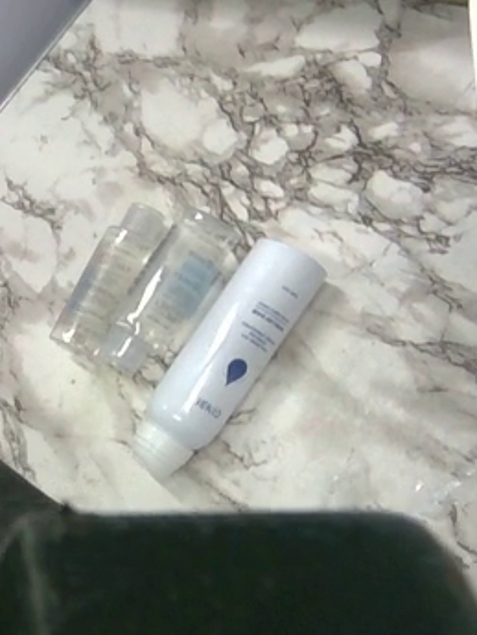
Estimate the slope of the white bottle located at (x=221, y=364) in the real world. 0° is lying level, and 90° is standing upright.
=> 1 degree.
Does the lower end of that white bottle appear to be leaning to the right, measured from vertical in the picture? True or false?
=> False.
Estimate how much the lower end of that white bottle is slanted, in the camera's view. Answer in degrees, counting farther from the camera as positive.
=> -4
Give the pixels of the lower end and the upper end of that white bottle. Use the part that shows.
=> (x=148, y=471) and (x=297, y=251)
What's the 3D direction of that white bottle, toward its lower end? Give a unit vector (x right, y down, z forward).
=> [-0.52, 0.84, -0.13]
